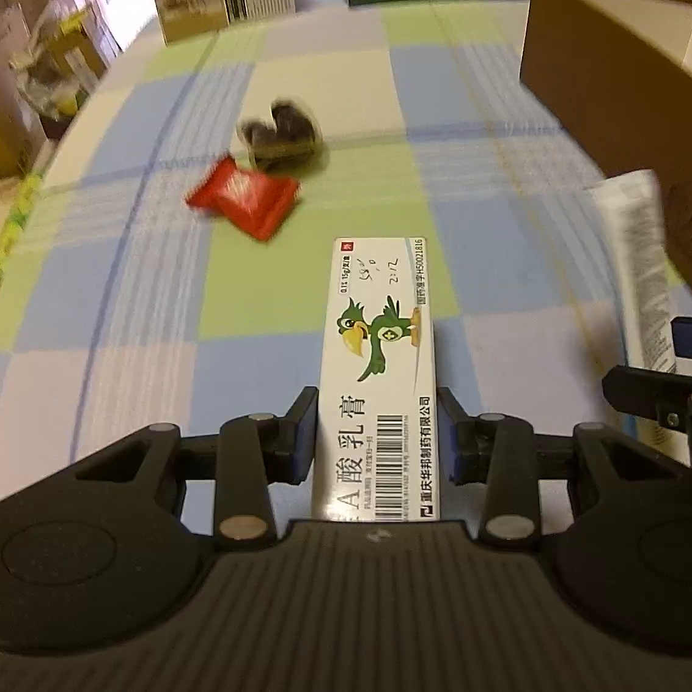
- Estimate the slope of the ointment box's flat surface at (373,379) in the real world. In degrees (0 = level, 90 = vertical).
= 3°
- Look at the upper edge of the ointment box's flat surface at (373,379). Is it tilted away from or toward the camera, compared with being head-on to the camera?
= Away
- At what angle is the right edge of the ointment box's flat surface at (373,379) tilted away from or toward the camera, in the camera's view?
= Toward by 1°
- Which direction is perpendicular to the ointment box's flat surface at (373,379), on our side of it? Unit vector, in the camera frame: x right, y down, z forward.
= [-0.08, -0.43, -0.90]
